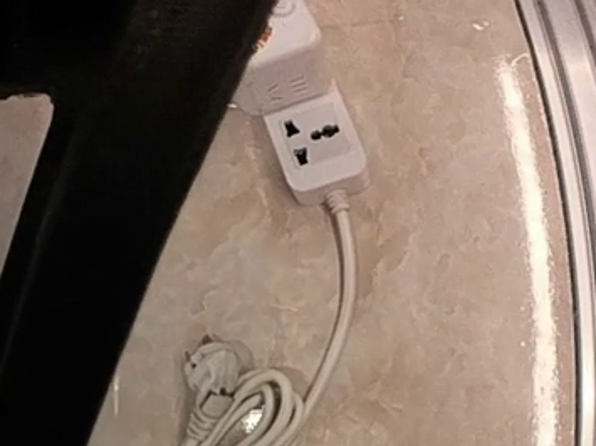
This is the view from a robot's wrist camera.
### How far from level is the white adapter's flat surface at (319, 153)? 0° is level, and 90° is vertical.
2°

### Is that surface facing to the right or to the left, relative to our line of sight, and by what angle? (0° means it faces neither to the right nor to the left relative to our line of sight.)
9° to the left

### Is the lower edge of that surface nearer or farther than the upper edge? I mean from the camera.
nearer

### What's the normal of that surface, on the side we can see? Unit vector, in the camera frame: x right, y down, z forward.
[-0.17, -0.26, -0.95]

